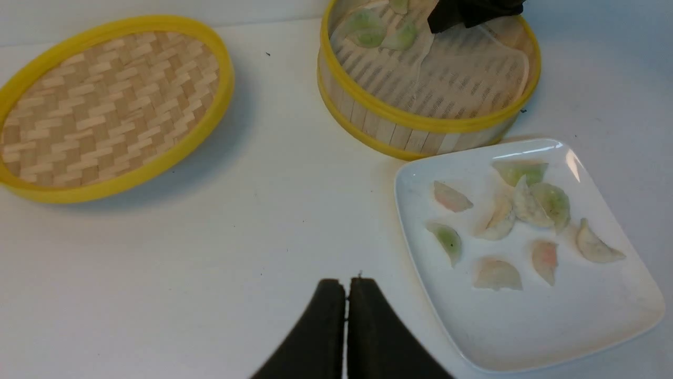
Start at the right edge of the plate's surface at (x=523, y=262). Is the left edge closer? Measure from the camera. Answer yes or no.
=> yes
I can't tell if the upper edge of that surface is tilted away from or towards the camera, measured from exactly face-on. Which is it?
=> away
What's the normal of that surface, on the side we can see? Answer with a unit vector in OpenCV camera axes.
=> [0.11, -0.51, -0.85]
